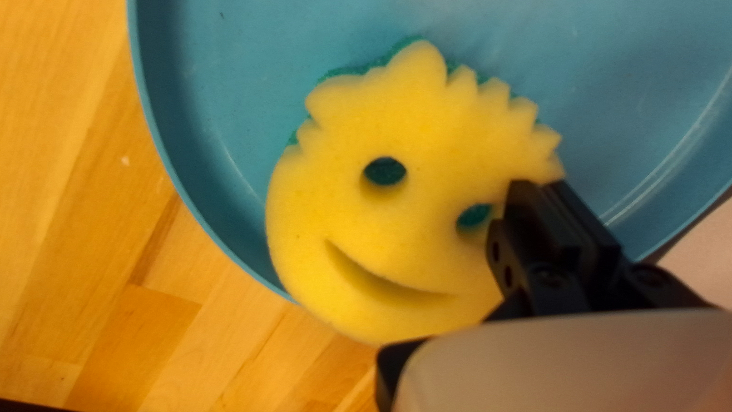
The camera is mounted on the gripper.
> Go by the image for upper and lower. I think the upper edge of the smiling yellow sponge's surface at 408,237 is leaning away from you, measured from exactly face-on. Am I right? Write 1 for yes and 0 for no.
0
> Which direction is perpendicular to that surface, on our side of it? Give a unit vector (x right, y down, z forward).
(0.06, 0.36, -0.93)
